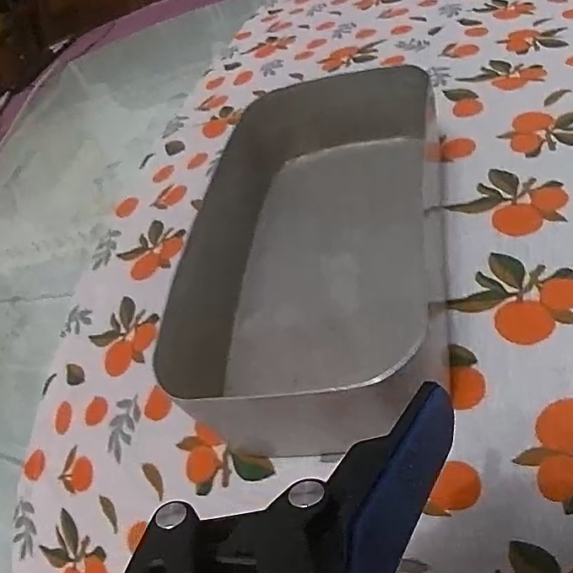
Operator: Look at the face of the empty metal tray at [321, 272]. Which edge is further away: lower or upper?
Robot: upper
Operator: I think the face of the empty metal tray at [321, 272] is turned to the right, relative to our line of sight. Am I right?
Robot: no
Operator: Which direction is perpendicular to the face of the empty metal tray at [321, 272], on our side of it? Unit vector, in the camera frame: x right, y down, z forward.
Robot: (-0.40, -0.60, -0.70)
